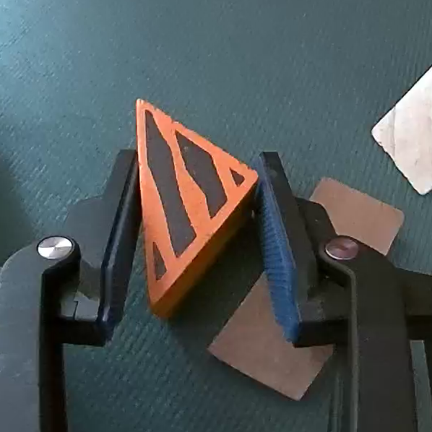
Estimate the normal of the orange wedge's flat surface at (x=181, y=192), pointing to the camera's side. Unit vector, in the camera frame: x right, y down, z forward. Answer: (0.02, -0.35, -0.94)
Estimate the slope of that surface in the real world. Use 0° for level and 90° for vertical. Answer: 3 degrees.
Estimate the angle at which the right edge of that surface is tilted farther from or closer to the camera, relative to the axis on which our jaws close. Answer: Closer by 1 degree.
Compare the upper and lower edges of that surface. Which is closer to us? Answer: Lower.
